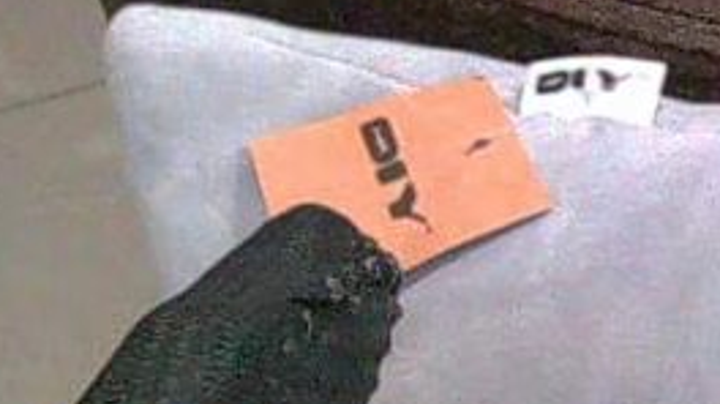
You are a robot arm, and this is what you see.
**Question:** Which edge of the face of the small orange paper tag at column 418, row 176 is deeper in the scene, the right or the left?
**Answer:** Left.

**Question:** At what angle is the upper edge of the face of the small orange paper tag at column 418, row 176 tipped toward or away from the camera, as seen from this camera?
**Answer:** 39 deg away.

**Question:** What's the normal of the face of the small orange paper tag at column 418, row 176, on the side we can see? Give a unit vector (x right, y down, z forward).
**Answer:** x=-0.29, y=-0.59, z=-0.75

